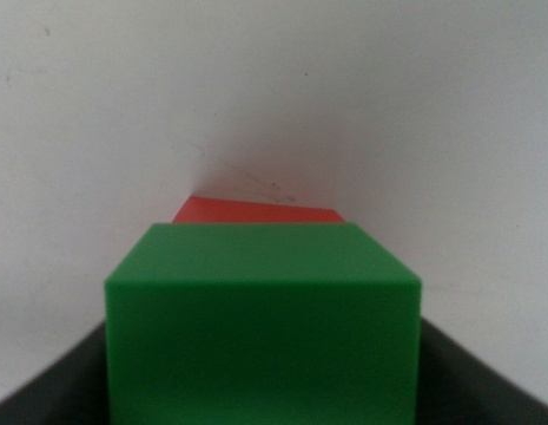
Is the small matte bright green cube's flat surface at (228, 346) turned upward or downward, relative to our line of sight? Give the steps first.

Normal (right, down, forward): x=0.13, y=0.10, z=-0.99
Result: downward

